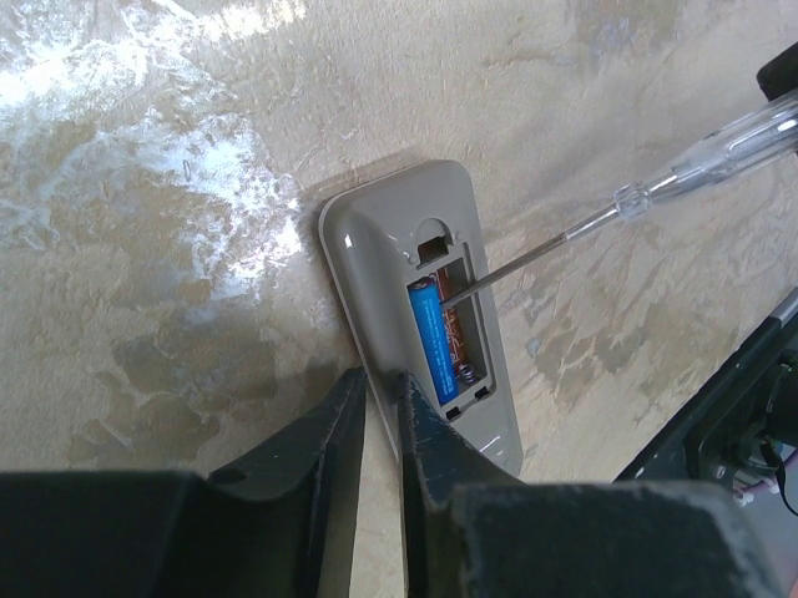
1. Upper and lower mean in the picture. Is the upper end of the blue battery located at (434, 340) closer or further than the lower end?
closer
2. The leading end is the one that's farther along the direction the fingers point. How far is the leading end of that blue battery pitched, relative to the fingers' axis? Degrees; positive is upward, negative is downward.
68
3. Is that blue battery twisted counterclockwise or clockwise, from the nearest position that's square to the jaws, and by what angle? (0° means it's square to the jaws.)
CCW by 14°
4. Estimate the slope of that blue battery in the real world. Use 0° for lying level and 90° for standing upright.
1°
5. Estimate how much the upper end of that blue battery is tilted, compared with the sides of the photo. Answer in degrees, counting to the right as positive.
-13
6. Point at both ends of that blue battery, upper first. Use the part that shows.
(420, 278) and (449, 403)
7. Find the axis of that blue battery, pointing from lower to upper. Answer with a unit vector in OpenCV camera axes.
[-0.23, -0.88, -0.43]
